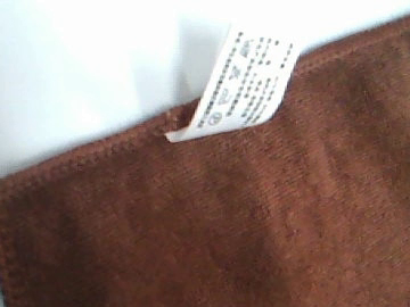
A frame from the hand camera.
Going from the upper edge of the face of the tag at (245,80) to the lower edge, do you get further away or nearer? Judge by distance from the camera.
further away

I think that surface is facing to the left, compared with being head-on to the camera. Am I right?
no

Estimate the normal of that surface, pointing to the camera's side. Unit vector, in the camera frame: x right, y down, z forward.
(0.54, 0.44, -0.72)

